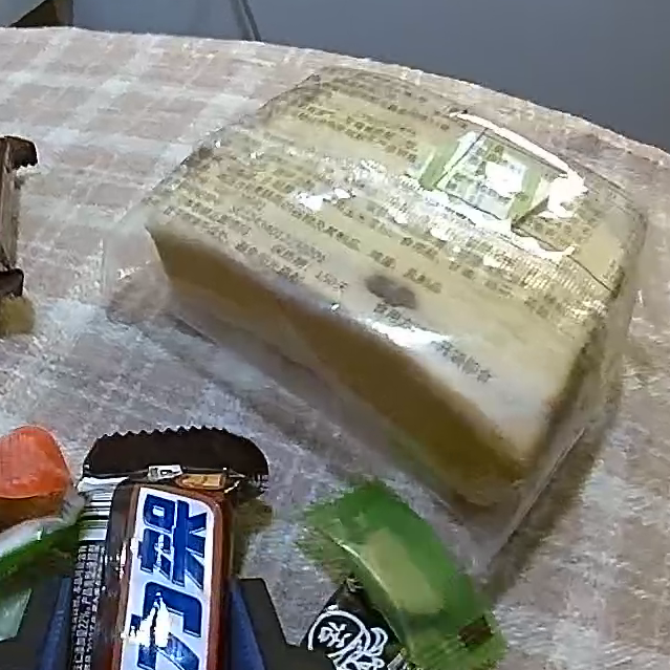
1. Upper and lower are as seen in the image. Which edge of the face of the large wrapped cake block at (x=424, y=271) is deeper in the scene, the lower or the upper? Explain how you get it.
Normal (right, down, forward): [0.05, -0.55, -0.84]
Result: Upper
